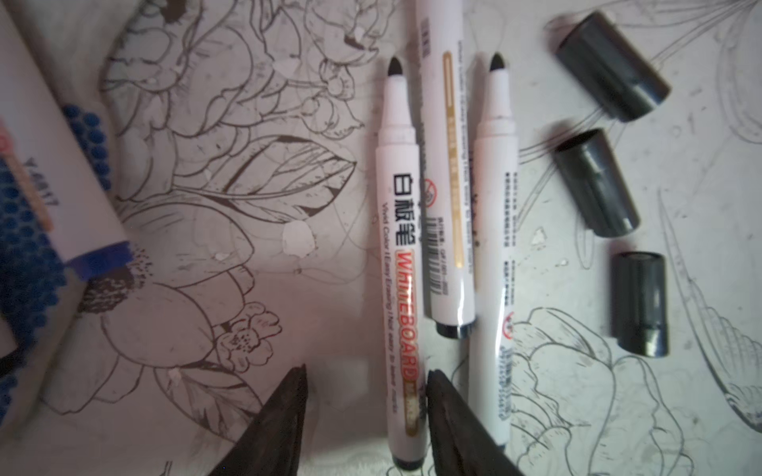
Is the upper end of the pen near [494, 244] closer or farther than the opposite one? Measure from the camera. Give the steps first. Ends: upper [496, 54]; lower [491, 442]
Axis, lower to upper (right, down, forward): [-0.02, -0.99, -0.11]
Result: closer
